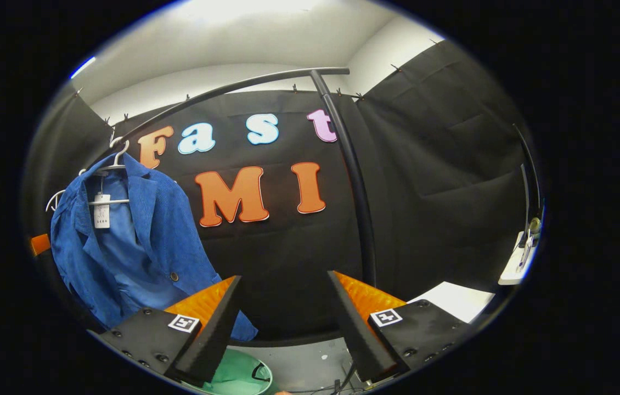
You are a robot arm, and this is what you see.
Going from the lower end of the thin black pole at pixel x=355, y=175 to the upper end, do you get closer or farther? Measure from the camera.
Farther
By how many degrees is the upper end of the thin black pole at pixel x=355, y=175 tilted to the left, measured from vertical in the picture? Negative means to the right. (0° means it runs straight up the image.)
15
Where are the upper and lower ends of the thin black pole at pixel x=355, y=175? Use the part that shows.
x=311, y=70 and x=370, y=287
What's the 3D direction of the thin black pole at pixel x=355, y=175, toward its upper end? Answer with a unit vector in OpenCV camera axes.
[-0.18, -0.98, 0.10]
